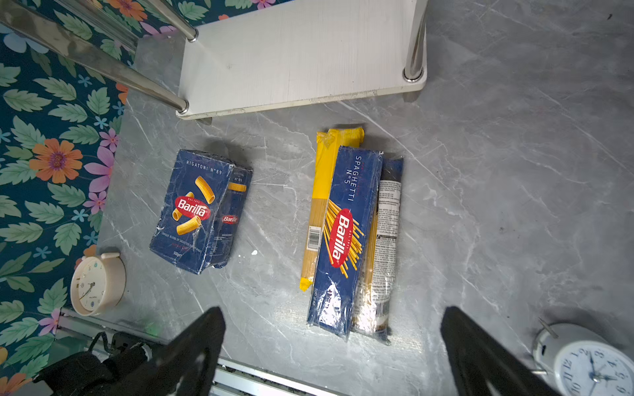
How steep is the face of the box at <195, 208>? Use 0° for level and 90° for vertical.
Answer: 3 degrees
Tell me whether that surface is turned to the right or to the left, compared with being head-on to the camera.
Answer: to the left
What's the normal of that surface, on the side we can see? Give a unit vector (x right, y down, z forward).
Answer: x=-0.32, y=-0.08, z=-0.94
